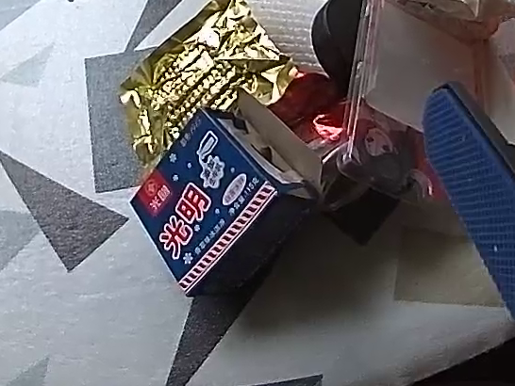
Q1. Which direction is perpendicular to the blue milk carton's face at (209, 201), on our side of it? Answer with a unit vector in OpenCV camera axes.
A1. [-0.62, -0.06, -0.78]

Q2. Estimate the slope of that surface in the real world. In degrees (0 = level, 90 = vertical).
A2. 41 deg

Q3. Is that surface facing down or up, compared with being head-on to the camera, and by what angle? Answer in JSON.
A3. {"direction": "up", "degrees": 5}

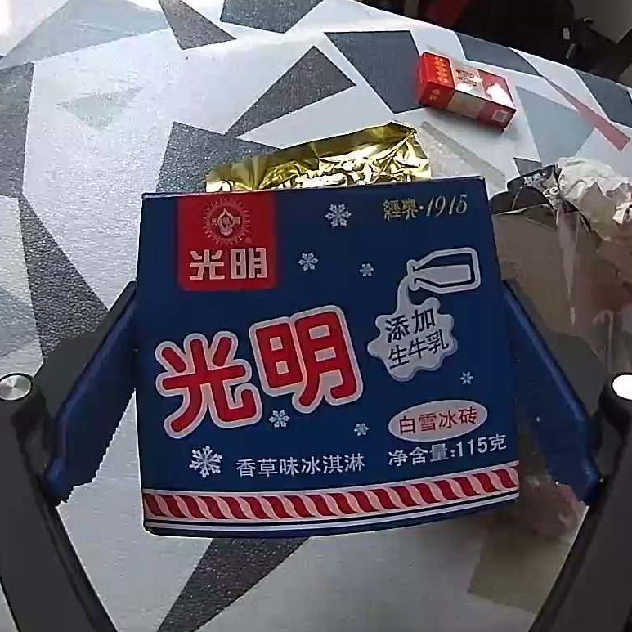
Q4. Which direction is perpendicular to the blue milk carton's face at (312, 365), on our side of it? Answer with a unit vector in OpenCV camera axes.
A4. [0.00, -0.09, -1.00]

